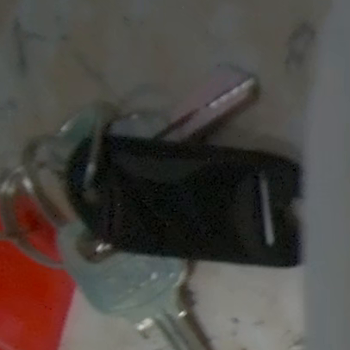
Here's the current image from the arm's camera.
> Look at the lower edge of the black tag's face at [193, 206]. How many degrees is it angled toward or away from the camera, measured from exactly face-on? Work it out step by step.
Normal (right, down, forward): (-0.63, 0.06, -0.78)
Result: away by 7°
